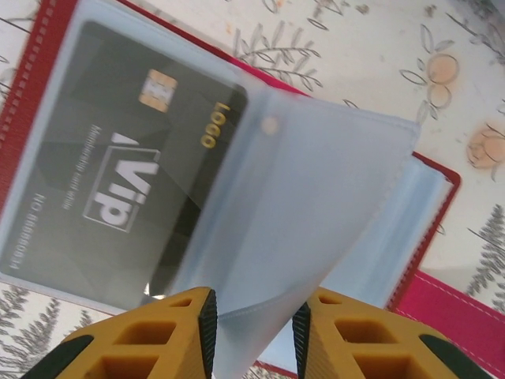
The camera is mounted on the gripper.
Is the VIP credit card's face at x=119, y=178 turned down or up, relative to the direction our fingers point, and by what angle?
15° up
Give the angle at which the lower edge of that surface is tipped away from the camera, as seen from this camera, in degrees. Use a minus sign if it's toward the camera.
10
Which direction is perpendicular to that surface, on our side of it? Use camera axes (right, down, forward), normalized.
x=0.18, y=0.20, z=-0.96
